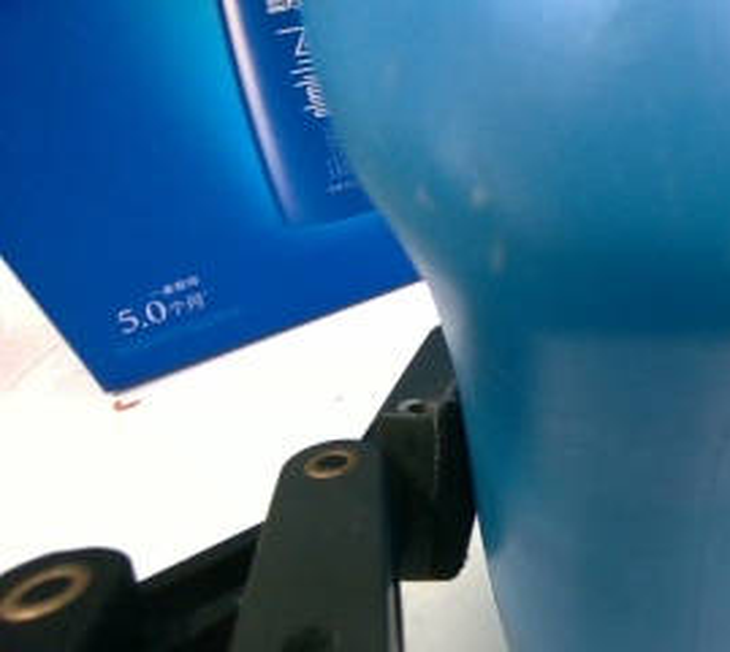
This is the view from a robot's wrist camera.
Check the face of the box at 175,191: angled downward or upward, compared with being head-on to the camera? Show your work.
Normal (right, down, forward): x=0.26, y=0.48, z=-0.84
Result: Downward.

